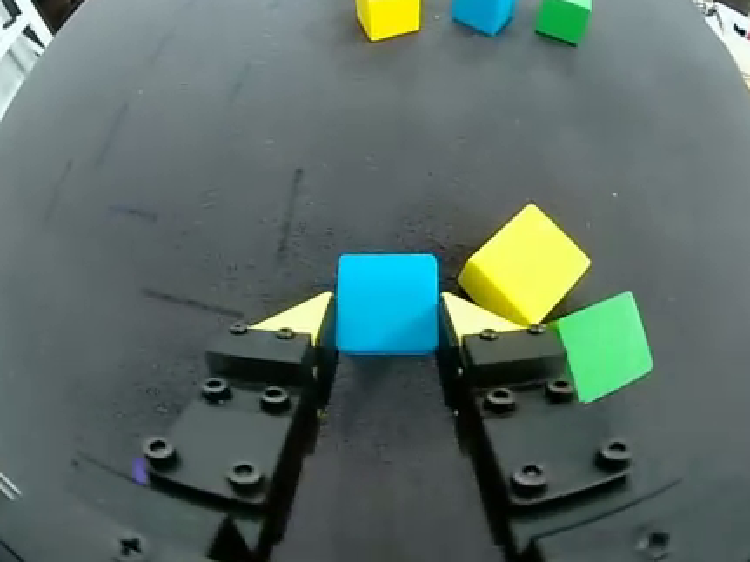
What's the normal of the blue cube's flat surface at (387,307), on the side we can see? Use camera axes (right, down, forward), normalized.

x=-0.06, y=-0.21, z=-0.98

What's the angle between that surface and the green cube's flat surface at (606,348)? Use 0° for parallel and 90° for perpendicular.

2 deg

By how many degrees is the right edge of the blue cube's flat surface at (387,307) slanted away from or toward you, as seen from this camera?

toward by 2 deg

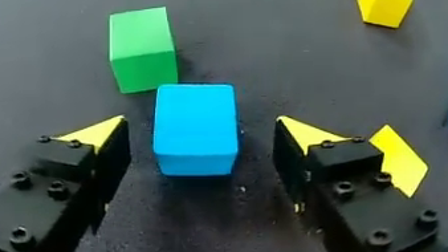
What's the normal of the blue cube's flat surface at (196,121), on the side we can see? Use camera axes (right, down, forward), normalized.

x=0.05, y=-0.37, z=-0.93

